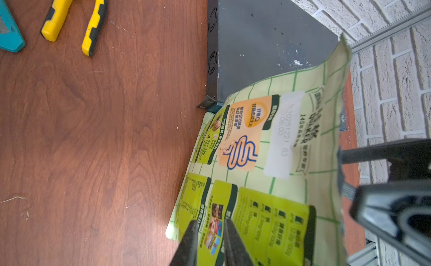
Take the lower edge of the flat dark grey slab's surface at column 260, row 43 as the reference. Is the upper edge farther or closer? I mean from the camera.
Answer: Farther
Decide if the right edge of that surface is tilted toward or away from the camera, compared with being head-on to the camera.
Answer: Away from the camera
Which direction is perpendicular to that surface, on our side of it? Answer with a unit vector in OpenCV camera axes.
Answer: x=0.47, y=-0.13, z=-0.87
